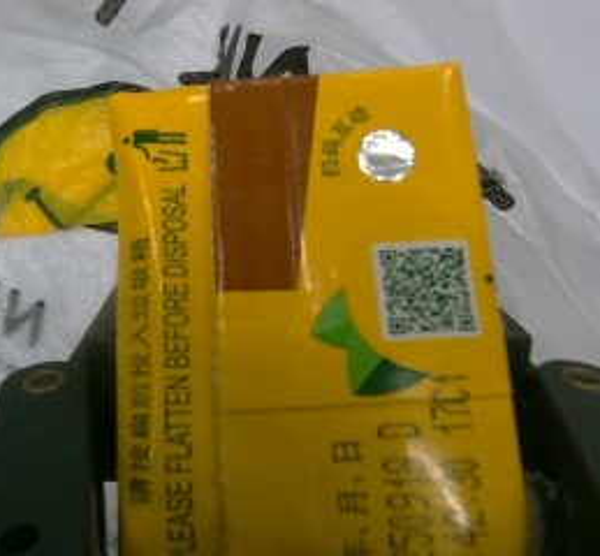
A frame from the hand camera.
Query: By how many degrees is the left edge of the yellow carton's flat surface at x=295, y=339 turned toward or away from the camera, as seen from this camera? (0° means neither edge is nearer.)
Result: 2 deg toward the camera
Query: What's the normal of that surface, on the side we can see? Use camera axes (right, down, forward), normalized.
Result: [0.05, -0.16, -0.99]
